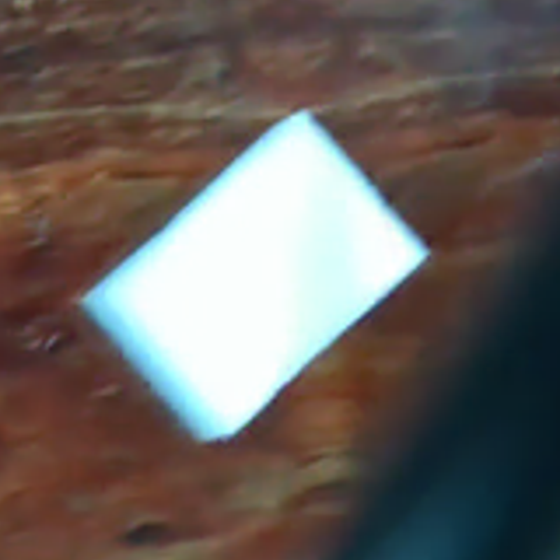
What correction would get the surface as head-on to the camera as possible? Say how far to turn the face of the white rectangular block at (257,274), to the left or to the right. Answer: turn it left by 22 degrees
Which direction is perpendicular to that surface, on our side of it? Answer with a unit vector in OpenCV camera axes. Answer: (0.38, -0.11, -0.92)
